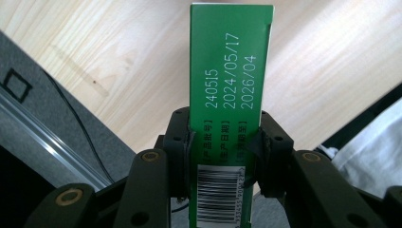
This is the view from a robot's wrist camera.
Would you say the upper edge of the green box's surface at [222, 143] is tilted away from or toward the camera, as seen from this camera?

Toward.

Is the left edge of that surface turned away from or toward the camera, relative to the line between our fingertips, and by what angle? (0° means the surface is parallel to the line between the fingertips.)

0°.

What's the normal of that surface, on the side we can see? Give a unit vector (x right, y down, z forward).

[0.00, 0.23, -0.97]

